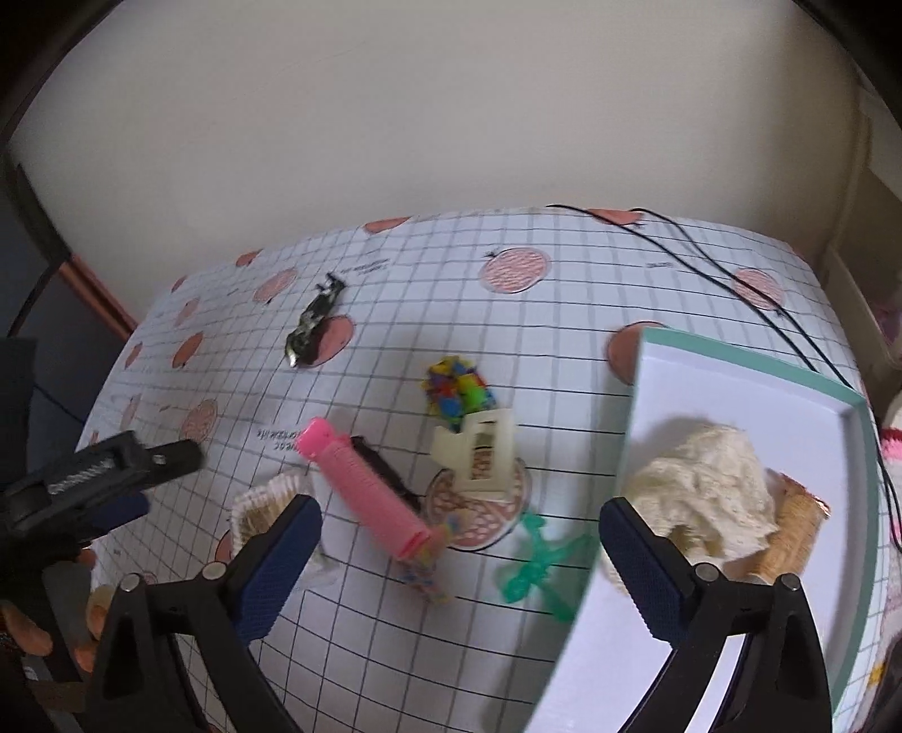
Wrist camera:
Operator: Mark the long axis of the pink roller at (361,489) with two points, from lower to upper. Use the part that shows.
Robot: (418,551) and (307,424)
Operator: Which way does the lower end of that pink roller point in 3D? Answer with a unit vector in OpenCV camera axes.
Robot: (0.68, 0.39, -0.63)
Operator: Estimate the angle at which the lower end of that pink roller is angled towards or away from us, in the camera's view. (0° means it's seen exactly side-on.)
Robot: towards by 40 deg
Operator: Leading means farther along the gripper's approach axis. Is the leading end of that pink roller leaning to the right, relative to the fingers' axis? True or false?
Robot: false
